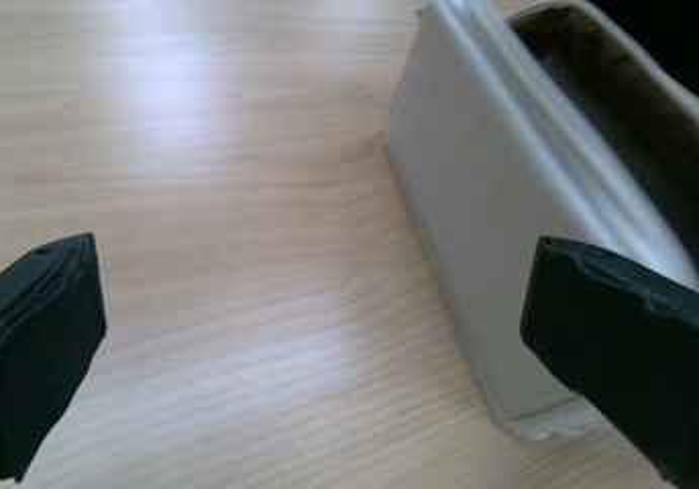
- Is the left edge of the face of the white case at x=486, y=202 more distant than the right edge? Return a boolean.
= True
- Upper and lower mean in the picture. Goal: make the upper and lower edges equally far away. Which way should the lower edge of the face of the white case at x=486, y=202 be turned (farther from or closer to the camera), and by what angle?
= Turn it closer to the camera by 7°
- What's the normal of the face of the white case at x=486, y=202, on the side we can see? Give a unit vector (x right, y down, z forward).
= (-0.93, 0.11, -0.36)
